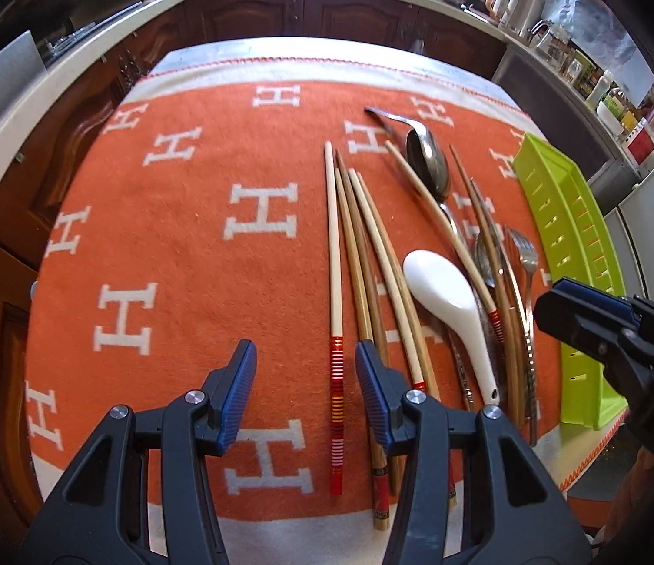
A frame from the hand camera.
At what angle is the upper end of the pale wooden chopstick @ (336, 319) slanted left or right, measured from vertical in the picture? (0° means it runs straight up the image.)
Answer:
1° left.
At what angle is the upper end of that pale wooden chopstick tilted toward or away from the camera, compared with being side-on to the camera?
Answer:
20° away.
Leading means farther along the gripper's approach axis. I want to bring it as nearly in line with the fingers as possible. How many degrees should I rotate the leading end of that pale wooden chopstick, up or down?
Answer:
Turn it 52° down.
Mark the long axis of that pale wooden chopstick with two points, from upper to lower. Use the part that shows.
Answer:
(328, 141) and (335, 495)
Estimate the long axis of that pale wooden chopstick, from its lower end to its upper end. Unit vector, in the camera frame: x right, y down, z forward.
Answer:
[-0.02, -0.94, 0.35]
